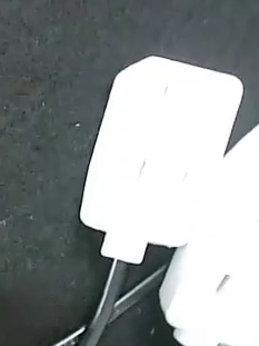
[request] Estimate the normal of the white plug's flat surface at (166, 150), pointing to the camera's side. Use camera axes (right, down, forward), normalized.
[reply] (0.29, -0.02, -0.96)
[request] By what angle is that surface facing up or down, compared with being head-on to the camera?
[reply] Up by 3 deg
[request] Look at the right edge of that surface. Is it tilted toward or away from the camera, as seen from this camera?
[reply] Away
